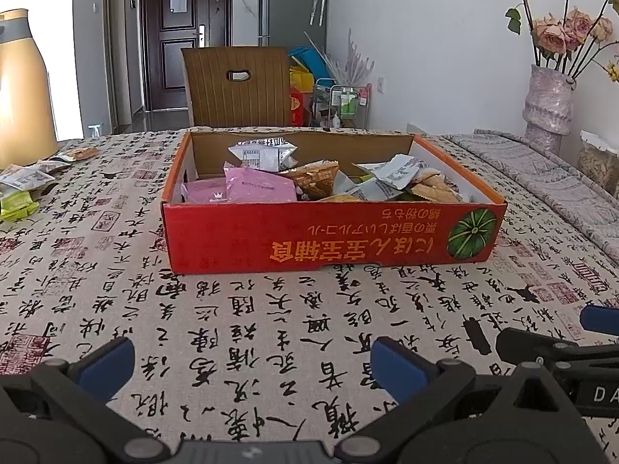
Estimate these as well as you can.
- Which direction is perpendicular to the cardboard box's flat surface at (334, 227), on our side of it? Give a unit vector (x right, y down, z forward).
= [0.19, 0.54, -0.82]
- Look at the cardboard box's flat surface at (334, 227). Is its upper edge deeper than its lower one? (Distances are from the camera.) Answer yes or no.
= no
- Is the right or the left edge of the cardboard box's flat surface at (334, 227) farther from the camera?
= right
